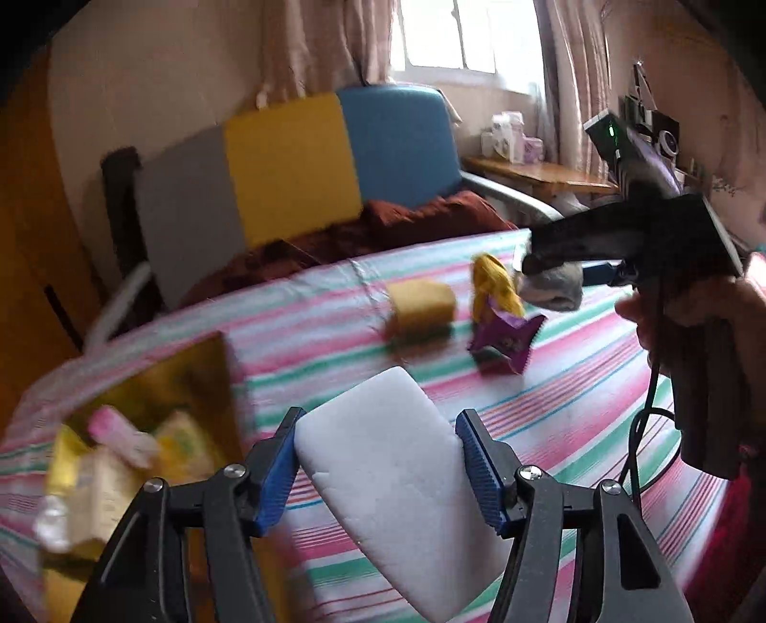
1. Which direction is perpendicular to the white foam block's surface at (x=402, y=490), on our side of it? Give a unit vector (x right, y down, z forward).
[0.08, -0.64, -0.77]
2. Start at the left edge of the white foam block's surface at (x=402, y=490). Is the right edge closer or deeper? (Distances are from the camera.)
Deeper.
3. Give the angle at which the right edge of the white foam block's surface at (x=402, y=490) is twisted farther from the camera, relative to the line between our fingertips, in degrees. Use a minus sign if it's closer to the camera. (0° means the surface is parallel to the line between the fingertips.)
3
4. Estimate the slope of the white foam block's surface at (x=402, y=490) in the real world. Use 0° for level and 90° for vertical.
17°.
